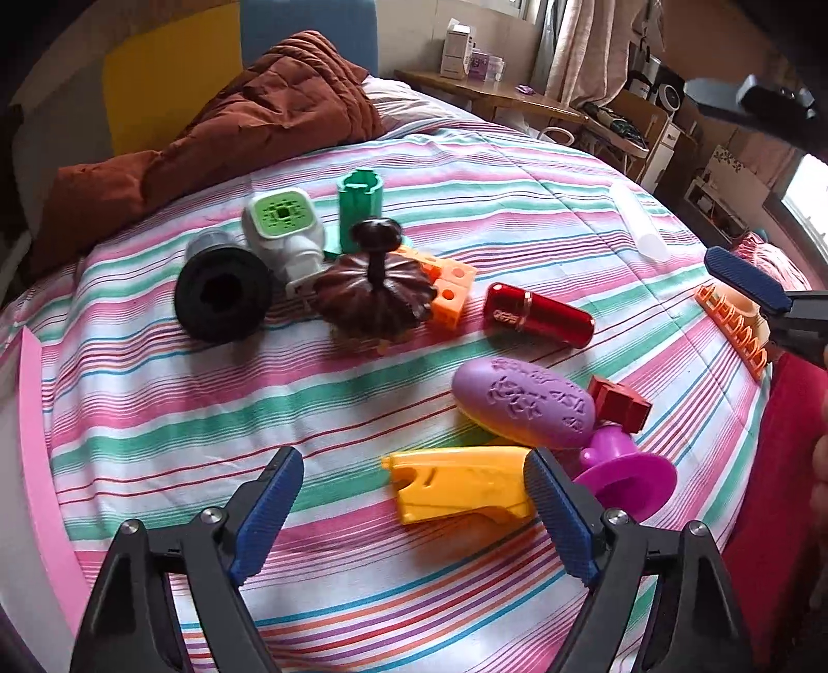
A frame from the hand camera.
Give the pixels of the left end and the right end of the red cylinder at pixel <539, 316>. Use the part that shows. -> <484, 299> and <593, 335>
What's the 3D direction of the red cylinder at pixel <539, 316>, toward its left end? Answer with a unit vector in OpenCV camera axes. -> [-0.96, -0.26, 0.05]
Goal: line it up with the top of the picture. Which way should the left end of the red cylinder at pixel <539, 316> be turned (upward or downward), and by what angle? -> Turn it down by 18°.
